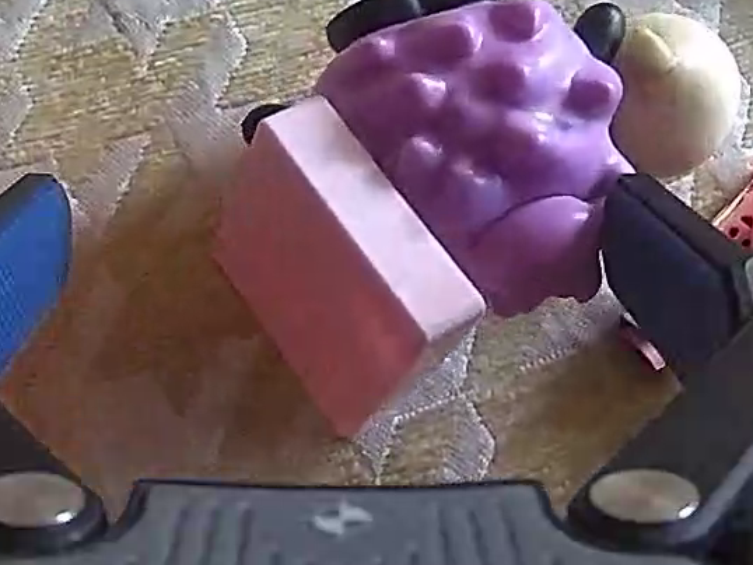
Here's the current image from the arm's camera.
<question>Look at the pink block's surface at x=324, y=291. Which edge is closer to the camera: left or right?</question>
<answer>right</answer>
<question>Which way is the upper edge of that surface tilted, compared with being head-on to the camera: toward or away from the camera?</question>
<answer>toward</answer>
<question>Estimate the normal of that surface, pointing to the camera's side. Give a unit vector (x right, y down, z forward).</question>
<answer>(-0.72, 0.42, -0.55)</answer>
